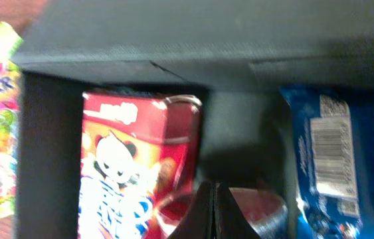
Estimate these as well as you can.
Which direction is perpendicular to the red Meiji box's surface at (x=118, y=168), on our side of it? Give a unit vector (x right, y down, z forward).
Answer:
[-0.46, 0.01, -0.89]
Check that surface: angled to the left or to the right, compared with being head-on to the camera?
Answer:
to the left
